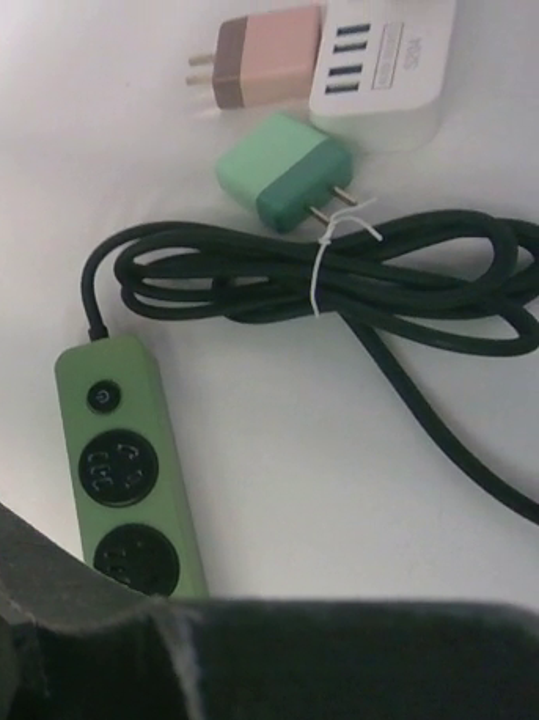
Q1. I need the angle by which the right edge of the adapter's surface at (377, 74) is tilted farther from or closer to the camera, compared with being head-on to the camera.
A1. closer by 5°

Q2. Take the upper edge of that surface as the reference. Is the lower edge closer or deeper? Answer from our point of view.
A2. closer

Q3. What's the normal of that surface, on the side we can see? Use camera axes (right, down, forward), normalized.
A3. x=-0.11, y=-0.34, z=-0.93

